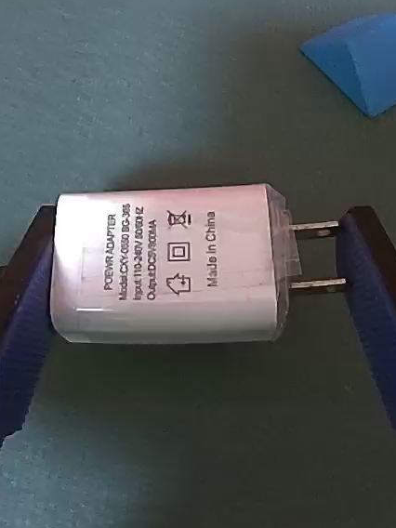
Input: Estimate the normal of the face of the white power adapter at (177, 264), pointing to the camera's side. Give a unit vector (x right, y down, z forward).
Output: [-0.06, -0.30, -0.95]
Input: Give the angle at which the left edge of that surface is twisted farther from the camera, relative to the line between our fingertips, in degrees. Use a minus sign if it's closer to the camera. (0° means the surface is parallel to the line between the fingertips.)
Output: 3
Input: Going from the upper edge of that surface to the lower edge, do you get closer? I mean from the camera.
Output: Yes.
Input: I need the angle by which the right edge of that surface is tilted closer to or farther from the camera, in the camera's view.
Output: 5° closer to the camera.
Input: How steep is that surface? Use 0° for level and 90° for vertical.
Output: 10°.
